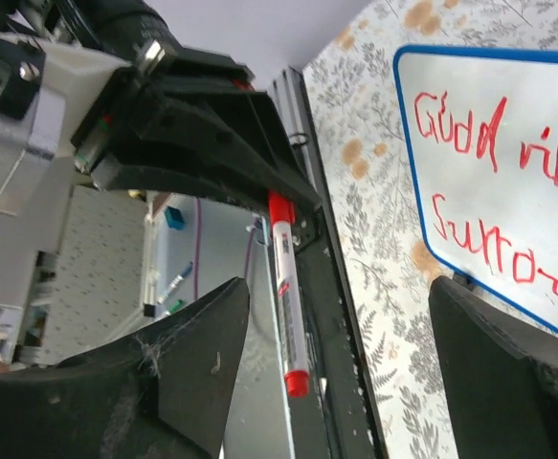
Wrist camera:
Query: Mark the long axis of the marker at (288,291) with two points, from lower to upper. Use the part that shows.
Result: (300,396) and (277,191)
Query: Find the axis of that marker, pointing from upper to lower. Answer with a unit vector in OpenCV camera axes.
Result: x=0.07, y=0.67, z=-0.74
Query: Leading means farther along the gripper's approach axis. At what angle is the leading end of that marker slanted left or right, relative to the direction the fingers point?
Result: 10 deg left
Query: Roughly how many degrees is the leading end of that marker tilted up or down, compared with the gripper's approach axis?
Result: 6 deg down
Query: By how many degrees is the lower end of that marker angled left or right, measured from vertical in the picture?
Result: 6 deg right
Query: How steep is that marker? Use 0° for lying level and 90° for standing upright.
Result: 9 deg
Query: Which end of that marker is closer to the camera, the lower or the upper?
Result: lower
